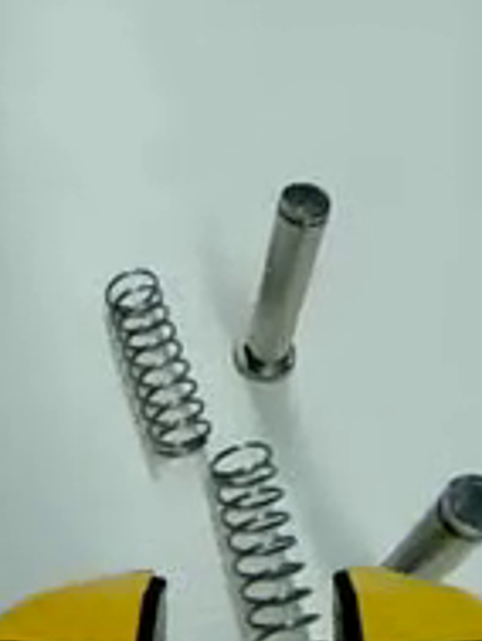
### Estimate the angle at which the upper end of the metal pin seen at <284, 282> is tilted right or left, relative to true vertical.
0°

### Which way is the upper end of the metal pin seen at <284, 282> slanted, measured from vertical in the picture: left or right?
right

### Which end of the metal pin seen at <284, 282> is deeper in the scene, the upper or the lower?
lower

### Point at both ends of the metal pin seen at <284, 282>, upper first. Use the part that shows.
<308, 184> and <259, 379>

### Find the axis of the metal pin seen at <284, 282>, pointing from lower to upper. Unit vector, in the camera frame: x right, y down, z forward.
(0.13, -0.63, -0.76)

